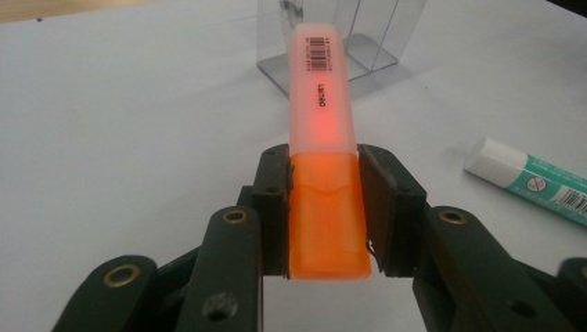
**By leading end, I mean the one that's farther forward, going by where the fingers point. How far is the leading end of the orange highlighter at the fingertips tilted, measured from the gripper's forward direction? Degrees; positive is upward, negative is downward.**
39

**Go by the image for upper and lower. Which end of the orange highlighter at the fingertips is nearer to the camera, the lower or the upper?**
The lower end.

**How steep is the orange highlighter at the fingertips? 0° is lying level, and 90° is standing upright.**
5 deg.

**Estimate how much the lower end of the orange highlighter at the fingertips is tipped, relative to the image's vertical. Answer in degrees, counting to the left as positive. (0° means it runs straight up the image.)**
-3

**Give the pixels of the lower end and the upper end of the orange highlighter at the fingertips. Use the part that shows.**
(330, 279) and (318, 22)

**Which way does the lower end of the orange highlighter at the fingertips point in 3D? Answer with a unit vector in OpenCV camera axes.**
[-0.02, 0.83, -0.56]

